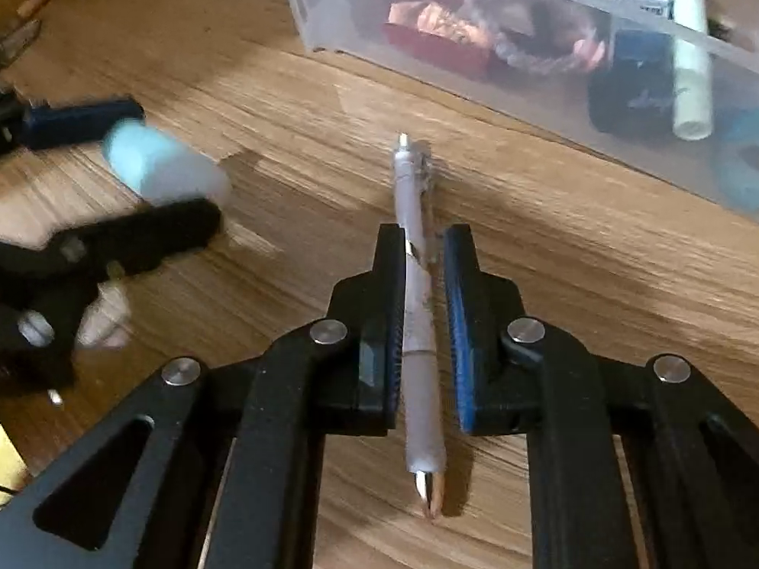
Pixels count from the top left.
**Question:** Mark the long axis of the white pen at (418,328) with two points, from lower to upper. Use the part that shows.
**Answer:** (430,519) and (408,133)

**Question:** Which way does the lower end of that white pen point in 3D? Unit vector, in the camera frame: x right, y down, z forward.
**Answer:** x=0.01, y=0.91, z=-0.41

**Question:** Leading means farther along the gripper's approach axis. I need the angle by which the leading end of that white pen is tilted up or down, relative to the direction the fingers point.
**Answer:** Up by 32 degrees.

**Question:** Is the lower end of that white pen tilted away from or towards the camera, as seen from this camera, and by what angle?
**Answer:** Towards by 22 degrees.

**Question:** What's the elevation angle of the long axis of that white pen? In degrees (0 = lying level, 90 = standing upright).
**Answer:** 1 degree.

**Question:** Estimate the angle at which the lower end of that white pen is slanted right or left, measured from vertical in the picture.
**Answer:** Right by 3 degrees.

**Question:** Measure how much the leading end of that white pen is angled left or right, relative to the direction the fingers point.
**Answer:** Left by 3 degrees.

